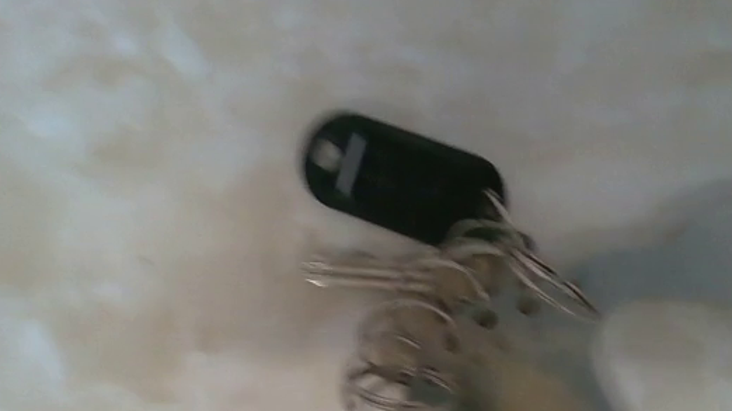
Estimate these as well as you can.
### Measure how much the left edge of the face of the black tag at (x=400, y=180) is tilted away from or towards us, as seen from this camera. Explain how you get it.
Normal (right, down, forward): (-0.16, -0.10, -0.98)
Result: Away from us by 6°

